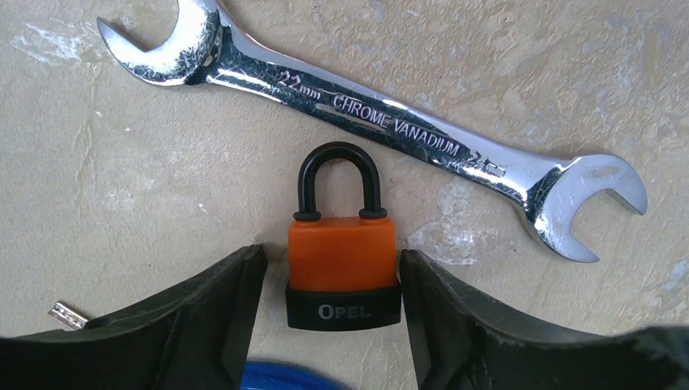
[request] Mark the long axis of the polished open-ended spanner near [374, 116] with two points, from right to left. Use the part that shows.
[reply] [637, 226] and [100, 4]
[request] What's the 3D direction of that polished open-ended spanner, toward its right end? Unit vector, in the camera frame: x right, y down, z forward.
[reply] [0.93, 0.35, 0.11]
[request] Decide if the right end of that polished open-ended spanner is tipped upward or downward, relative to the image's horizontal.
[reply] down
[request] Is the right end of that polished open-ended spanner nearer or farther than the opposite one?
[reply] farther
